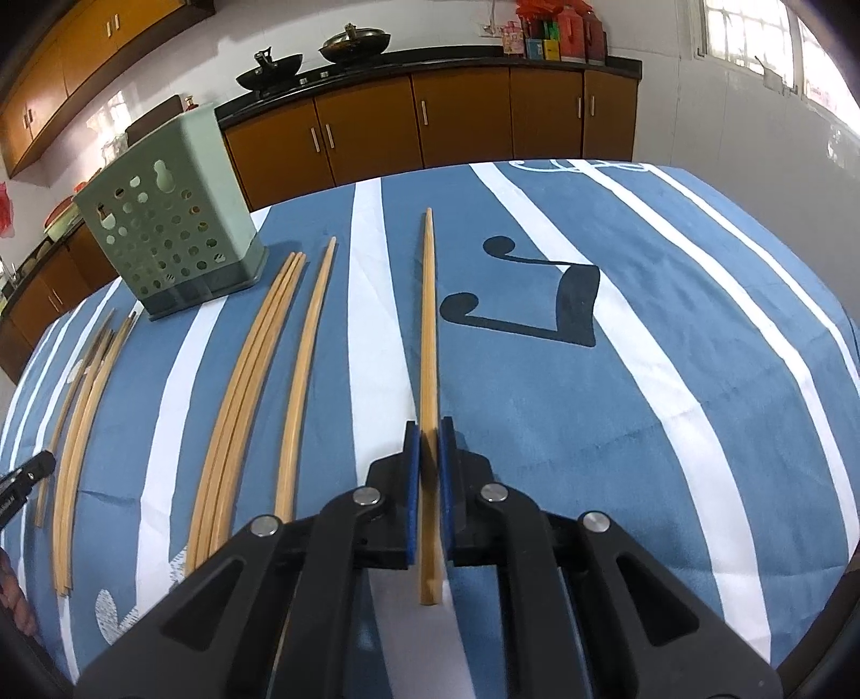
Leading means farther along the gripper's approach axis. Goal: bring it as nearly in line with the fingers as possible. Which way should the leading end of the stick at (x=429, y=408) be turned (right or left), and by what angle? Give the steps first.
Ends: upper (x=428, y=208); lower (x=430, y=605)
Axis, lower to upper (right, down, forward): [-0.01, -0.76, 0.65]
Fingers: [-0.01, -0.25, 0.97]
Result: 0 degrees
